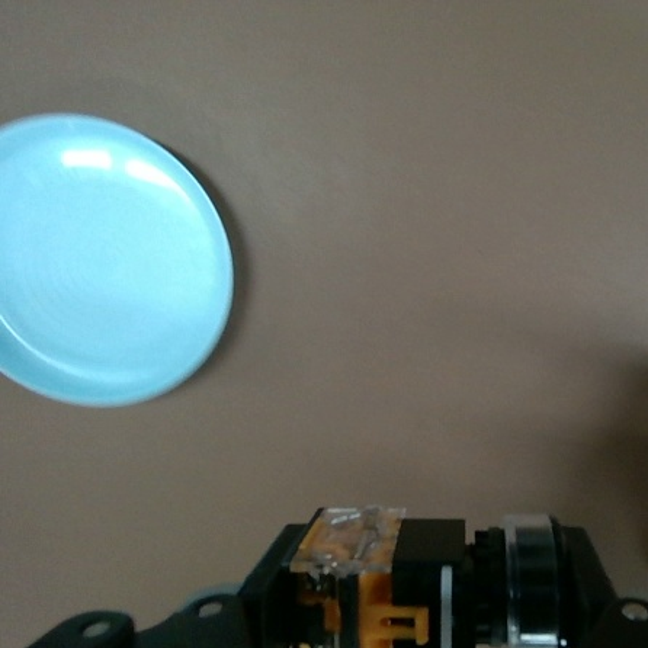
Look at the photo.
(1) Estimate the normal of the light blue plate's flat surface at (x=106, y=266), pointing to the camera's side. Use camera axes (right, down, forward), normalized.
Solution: (-0.19, 0.15, -0.97)
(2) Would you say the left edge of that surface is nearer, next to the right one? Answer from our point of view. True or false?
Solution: False
